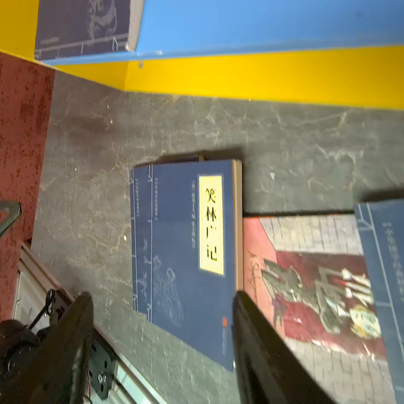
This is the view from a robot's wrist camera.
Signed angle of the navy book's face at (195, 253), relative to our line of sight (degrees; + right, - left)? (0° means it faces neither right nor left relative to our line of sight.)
-41
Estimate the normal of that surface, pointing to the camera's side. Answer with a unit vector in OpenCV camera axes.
[-0.63, 0.03, -0.78]
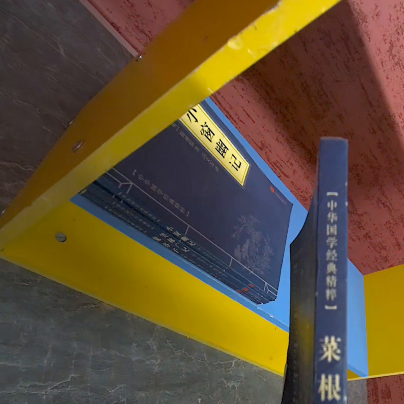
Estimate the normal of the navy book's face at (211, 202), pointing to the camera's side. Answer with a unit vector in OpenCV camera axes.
[0.62, -0.31, -0.72]
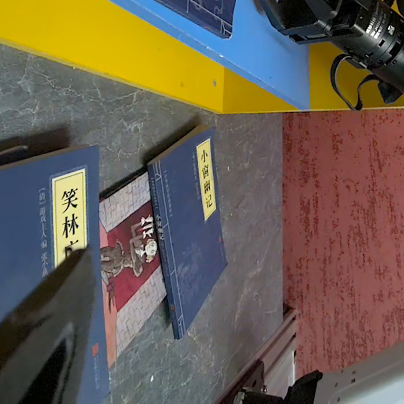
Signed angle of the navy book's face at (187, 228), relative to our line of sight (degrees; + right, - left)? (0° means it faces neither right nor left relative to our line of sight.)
60
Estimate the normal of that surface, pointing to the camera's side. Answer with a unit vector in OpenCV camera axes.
[0.88, 0.04, -0.47]
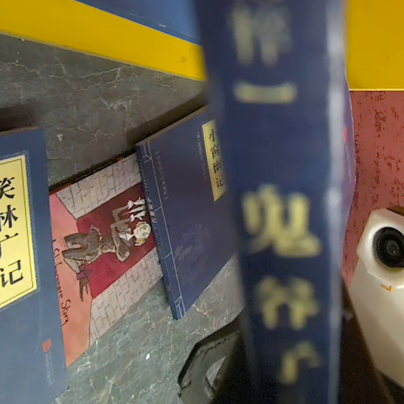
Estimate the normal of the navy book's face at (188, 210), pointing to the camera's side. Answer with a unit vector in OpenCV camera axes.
[0.76, 0.13, -0.63]
